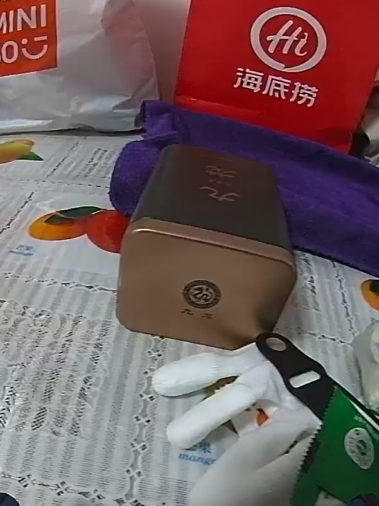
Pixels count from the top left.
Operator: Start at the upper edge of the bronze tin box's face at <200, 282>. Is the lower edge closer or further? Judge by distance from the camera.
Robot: Further.
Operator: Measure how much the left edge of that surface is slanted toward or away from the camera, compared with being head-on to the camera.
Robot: Away by 3°.
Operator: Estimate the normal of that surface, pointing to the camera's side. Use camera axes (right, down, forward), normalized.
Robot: [-0.07, 0.51, -0.86]
